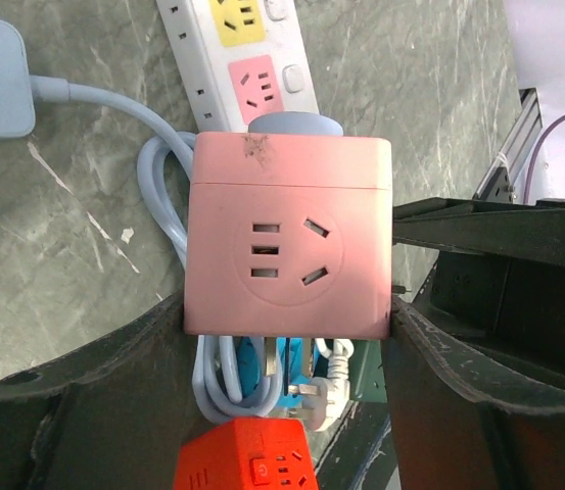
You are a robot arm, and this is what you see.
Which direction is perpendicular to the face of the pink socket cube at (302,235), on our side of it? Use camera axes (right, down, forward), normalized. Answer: [0.01, -0.10, -0.99]
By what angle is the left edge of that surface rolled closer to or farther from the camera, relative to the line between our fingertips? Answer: 4 deg closer to the camera
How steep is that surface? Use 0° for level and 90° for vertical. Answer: 44 deg
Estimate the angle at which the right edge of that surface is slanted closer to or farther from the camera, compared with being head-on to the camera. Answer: 3 deg farther from the camera
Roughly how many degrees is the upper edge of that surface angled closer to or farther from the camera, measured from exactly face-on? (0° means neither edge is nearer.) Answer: 7 deg farther from the camera
